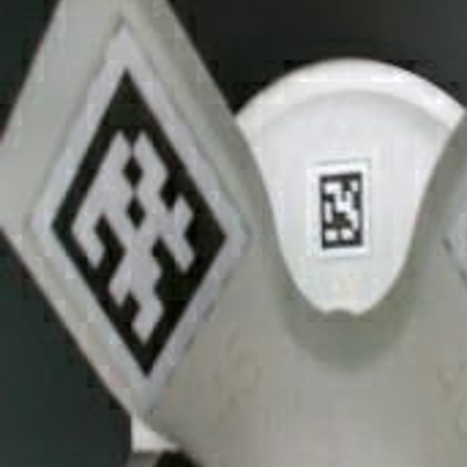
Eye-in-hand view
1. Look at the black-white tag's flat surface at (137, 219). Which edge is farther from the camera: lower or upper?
Lower.
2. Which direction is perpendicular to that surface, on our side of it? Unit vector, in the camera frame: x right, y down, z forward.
[-0.15, 0.30, -0.94]
